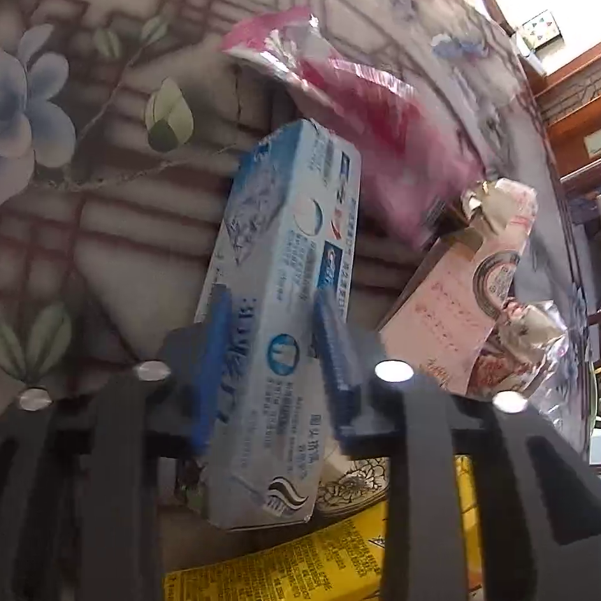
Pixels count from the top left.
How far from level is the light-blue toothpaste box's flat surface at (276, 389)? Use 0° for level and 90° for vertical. 7°
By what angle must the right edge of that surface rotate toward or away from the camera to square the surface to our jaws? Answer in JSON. {"turn": "toward", "degrees": 34}
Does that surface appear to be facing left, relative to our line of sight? no
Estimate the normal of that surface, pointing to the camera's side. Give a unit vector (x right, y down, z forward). (0.63, -0.14, -0.76)
